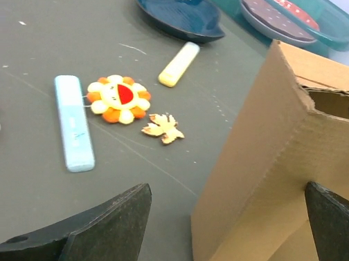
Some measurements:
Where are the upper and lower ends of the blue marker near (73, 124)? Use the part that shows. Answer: (65, 75) and (82, 171)
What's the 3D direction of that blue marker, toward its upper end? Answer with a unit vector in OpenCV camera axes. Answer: [-0.29, -0.78, 0.56]
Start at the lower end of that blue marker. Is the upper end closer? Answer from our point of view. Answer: Nope
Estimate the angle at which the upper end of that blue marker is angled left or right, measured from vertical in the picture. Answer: Left by 10 degrees
